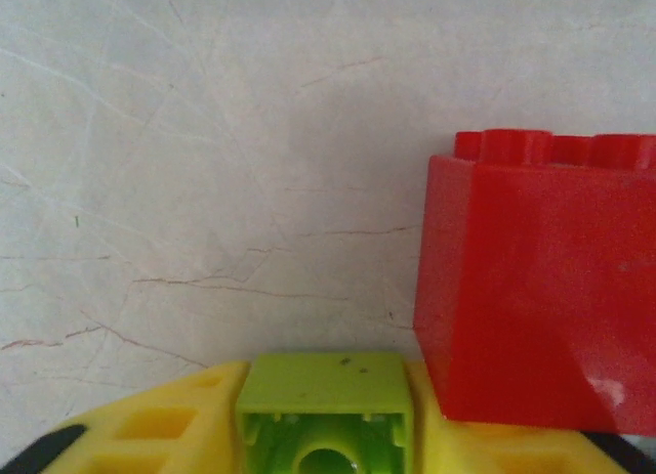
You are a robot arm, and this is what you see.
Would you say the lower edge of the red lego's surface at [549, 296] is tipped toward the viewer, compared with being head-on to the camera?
No.

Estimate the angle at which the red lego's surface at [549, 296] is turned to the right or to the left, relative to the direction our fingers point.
6 degrees left.

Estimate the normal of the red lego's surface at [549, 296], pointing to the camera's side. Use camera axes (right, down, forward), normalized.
x=-0.08, y=0.23, z=-0.97

